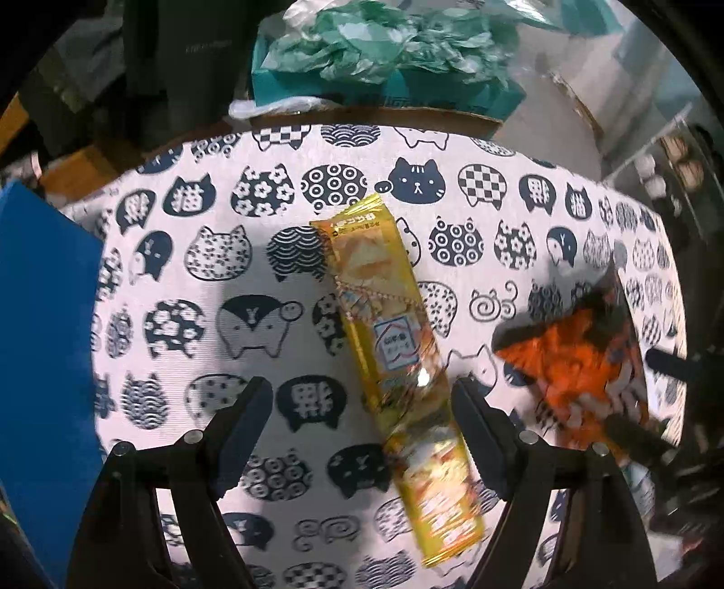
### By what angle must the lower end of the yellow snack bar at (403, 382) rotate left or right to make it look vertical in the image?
turn it left by 17 deg

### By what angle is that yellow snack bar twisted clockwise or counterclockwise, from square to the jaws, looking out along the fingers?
counterclockwise by 18 deg

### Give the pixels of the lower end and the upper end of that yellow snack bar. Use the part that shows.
(453, 560) and (347, 202)

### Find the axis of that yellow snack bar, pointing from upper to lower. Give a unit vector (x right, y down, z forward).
x=0.29, y=0.94, z=-0.18

